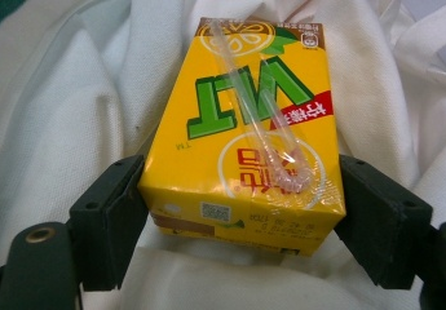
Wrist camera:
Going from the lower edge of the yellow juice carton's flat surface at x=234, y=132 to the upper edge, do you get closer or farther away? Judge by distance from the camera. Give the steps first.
Normal (right, down, forward): [0.03, -0.55, -0.83]
Result: farther away
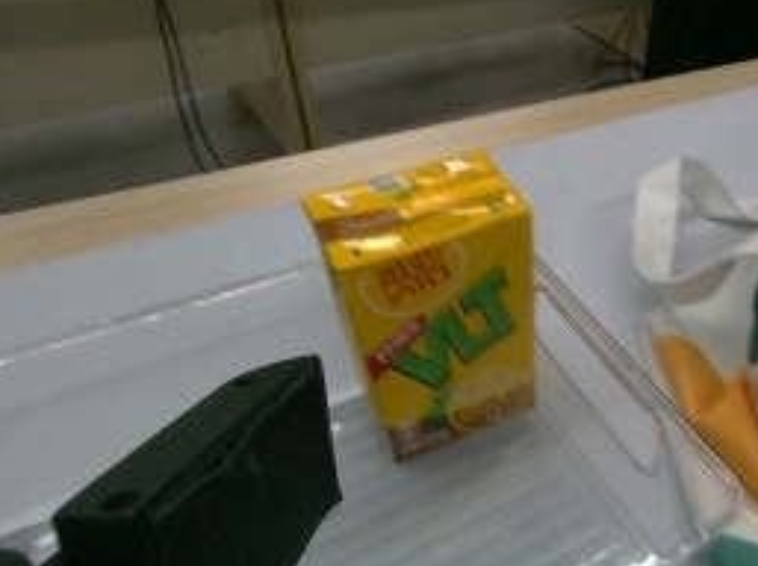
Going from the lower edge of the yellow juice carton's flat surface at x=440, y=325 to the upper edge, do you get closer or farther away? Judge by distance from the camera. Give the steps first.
Normal (right, down, forward): [0.28, 0.59, -0.76]
Result: closer
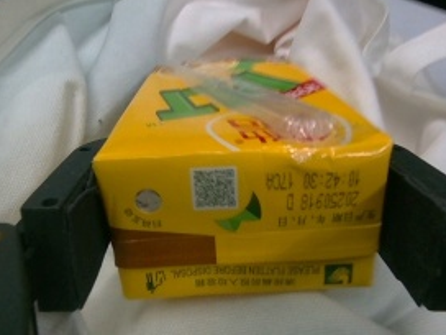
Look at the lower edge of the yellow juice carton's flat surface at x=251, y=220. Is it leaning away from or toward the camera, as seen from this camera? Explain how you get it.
Normal (right, down, forward): [0.04, 0.39, -0.92]
Result: away from the camera
